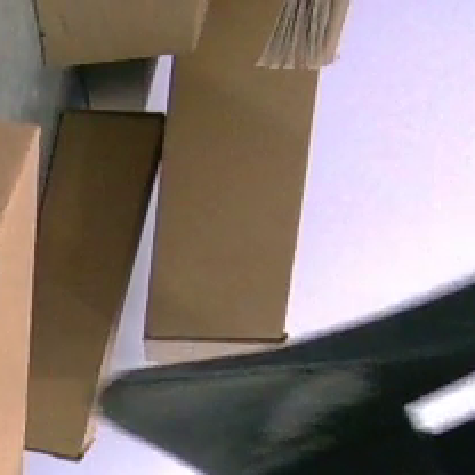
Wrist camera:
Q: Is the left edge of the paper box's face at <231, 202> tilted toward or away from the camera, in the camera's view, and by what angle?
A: away by 2 degrees
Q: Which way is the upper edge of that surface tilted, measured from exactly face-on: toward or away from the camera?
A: away
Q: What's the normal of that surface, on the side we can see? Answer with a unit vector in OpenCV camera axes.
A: (-0.02, -0.16, -0.99)
